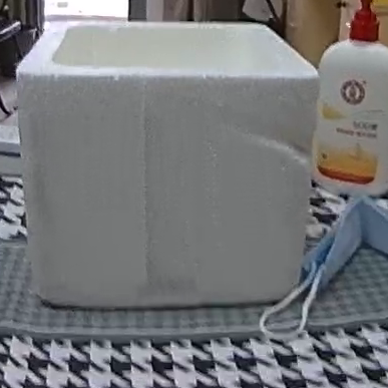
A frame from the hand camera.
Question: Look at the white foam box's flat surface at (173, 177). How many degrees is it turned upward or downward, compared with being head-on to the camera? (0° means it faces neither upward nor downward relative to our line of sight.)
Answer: Down by 25 degrees.

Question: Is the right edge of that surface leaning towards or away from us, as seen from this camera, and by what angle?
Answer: Away by 4 degrees.

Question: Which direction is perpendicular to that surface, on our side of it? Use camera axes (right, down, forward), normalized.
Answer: [0.10, 0.44, -0.89]

